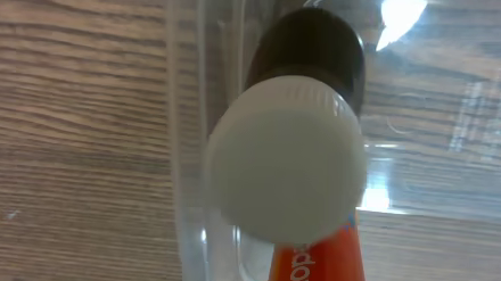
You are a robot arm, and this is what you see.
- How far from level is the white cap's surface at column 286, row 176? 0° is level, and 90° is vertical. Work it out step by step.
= Normal (right, down, forward): [-0.17, 0.33, -0.93]
Up: [-0.16, 0.36, -0.92]
Result: 1 degree
